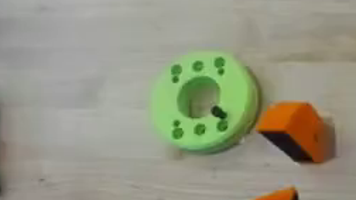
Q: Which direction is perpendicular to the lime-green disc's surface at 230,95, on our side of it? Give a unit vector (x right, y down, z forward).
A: x=-0.49, y=-0.35, z=-0.80
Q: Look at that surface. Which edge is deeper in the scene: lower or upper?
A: The upper edge.
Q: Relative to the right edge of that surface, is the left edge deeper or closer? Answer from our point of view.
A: Deeper.
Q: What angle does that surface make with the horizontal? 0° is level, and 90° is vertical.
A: 1 degree.
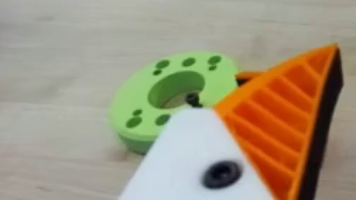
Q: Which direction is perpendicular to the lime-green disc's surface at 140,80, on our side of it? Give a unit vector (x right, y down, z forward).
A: x=-0.33, y=-0.69, z=-0.64
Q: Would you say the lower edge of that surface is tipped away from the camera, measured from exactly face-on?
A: No.
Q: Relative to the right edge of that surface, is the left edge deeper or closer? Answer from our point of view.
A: Deeper.
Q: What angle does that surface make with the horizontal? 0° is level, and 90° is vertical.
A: 0 degrees.
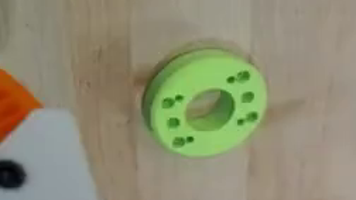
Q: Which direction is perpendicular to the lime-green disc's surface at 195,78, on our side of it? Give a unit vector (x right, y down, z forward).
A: x=0.41, y=0.46, z=-0.79
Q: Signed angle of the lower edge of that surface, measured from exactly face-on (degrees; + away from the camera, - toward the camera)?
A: 28
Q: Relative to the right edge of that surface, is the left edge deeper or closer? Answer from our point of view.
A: Closer.
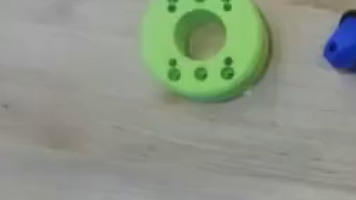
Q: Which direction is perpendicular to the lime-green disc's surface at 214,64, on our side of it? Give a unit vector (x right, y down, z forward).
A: x=-0.40, y=-0.28, z=-0.87
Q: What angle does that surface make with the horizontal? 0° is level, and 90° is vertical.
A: 1 degree.
